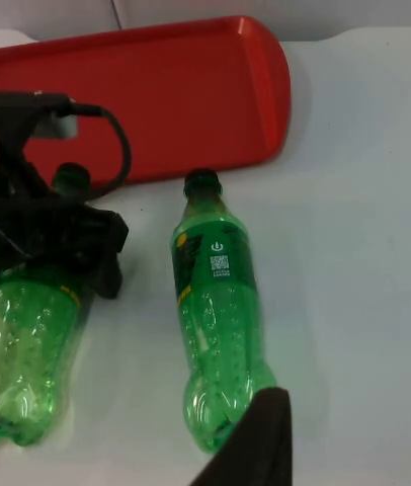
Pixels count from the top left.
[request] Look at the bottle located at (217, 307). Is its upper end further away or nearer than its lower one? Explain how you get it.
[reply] Ends: upper (200, 169); lower (233, 449)
Axis, lower to upper (right, down, forward): [-0.08, -0.77, 0.63]
Result: Further away.
